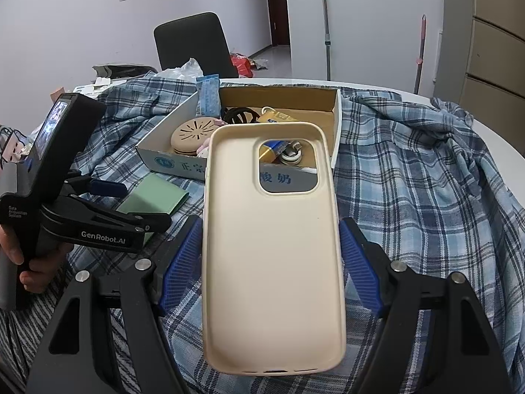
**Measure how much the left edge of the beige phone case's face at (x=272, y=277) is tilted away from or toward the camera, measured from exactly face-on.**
1° away.

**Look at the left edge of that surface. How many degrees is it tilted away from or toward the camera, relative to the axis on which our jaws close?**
3° away.

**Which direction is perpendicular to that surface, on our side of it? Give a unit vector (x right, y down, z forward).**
[-0.06, -0.43, -0.90]

